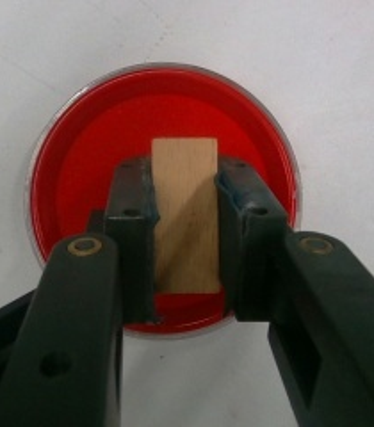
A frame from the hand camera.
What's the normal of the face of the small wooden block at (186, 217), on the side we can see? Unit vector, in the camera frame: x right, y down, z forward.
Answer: (0.01, 0.14, -0.99)
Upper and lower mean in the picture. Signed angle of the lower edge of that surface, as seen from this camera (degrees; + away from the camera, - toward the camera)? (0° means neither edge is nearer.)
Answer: 9
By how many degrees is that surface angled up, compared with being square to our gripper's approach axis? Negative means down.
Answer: 9
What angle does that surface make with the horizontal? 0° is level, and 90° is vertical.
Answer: 9°
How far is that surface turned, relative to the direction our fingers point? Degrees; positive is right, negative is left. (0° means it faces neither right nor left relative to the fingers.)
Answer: -3
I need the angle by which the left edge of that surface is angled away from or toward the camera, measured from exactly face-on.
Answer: 0°
